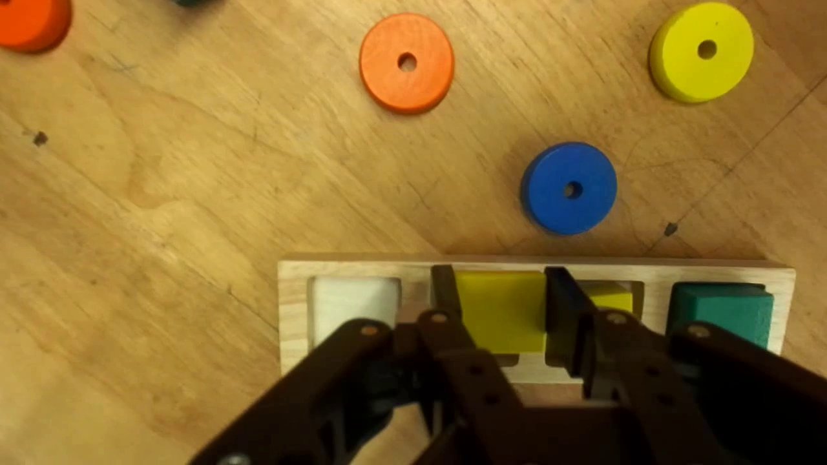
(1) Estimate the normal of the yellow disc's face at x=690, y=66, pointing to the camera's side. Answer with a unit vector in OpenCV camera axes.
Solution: (0.02, 0.18, -0.98)
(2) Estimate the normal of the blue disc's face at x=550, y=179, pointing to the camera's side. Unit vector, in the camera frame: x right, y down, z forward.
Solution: (0.00, 0.17, -0.98)
